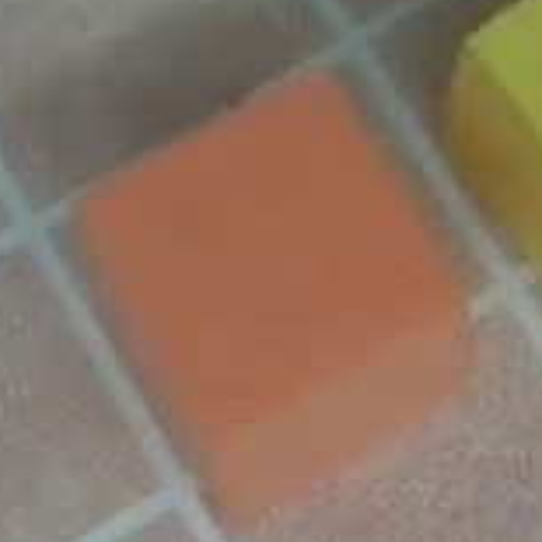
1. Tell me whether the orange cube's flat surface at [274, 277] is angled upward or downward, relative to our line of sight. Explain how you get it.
Normal (right, down, forward): x=-0.05, y=-0.20, z=-0.98
Result: up
